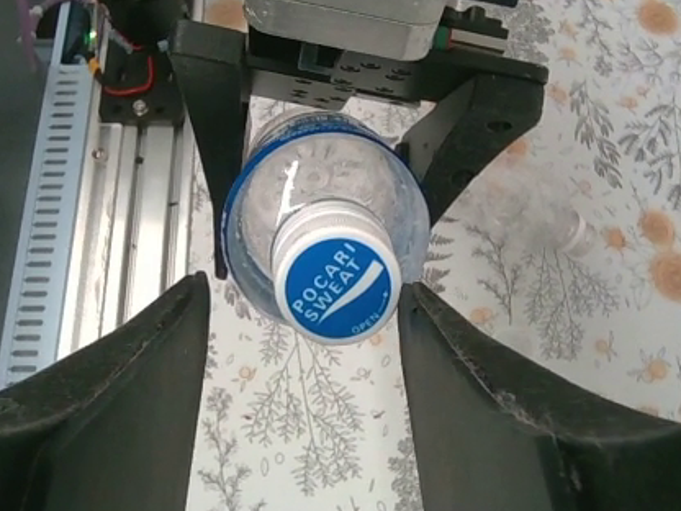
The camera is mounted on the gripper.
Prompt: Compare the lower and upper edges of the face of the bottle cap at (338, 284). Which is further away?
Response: The lower edge.

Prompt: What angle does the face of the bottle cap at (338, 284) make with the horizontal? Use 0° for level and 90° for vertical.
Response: 39°.

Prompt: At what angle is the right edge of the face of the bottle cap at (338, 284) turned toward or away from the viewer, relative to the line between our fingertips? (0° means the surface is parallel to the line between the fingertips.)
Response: Away from the viewer by 3°.

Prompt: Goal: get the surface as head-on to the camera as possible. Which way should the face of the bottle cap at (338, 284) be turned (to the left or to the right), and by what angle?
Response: Turn it to the left by 5°.

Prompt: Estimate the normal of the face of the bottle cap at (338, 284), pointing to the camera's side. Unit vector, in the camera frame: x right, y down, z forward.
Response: x=0.09, y=0.32, z=-0.94

